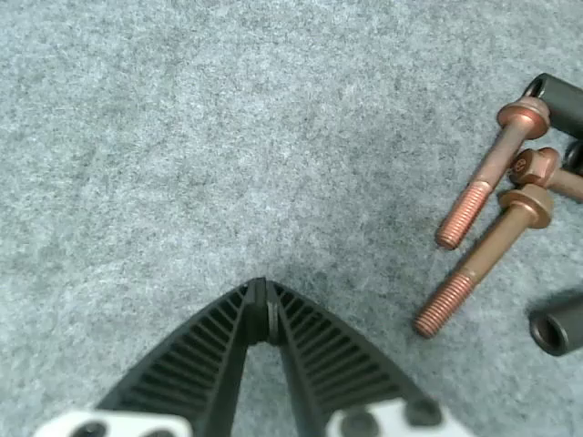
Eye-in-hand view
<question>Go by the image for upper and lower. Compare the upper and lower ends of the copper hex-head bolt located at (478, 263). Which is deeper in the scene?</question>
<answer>The upper end.</answer>
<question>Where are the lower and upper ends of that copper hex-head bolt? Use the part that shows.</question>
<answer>(419, 333) and (542, 187)</answer>
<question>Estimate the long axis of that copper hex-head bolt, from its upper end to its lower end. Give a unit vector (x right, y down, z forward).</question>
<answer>(-0.69, 0.69, -0.21)</answer>
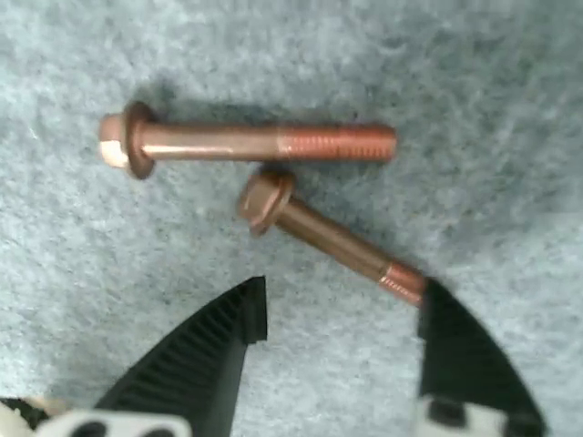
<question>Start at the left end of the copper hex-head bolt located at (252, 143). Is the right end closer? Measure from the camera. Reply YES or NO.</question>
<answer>YES</answer>
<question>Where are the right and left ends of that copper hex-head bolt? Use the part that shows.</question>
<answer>(395, 146) and (99, 140)</answer>
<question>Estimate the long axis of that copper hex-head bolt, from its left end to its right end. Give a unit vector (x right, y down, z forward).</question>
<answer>(1.00, 0.03, -0.07)</answer>
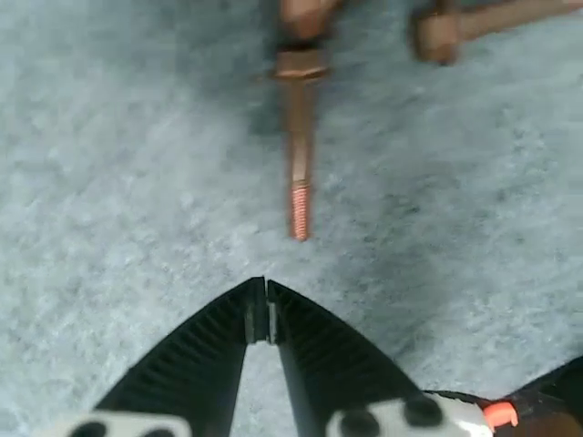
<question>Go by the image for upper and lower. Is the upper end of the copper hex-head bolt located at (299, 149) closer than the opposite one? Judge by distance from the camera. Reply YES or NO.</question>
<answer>YES</answer>
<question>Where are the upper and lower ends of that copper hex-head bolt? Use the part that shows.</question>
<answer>(298, 50) and (300, 240)</answer>
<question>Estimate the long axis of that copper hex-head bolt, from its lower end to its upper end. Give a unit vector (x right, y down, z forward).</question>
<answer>(-0.02, -0.81, -0.58)</answer>
